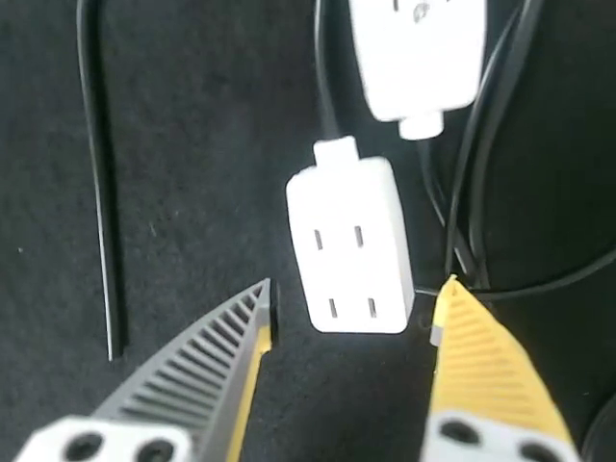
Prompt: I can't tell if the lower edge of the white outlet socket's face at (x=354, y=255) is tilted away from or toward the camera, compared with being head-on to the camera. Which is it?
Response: away

